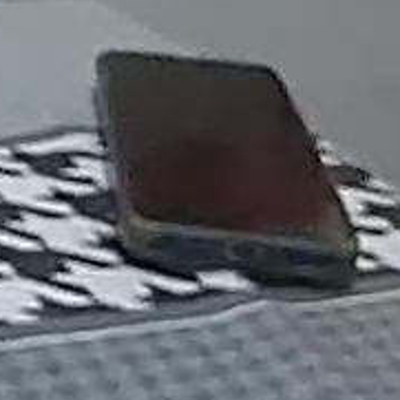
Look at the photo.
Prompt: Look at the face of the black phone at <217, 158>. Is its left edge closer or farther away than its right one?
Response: Closer

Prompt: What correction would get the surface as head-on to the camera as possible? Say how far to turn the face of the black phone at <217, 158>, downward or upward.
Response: Turn it 68 degrees downward

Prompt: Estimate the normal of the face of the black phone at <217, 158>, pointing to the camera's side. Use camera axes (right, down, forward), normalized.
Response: (0.14, -0.91, -0.39)

